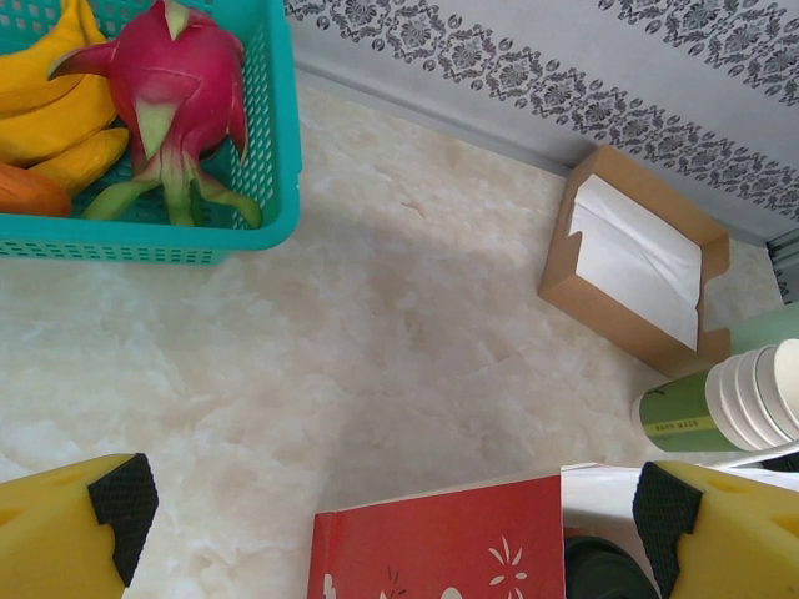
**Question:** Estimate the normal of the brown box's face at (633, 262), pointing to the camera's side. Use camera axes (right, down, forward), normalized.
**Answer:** [0.41, -0.37, -0.83]

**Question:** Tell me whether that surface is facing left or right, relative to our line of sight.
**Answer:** right

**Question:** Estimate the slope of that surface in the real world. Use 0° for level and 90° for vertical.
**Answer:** 1 degree

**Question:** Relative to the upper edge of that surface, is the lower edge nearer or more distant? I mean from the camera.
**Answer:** nearer

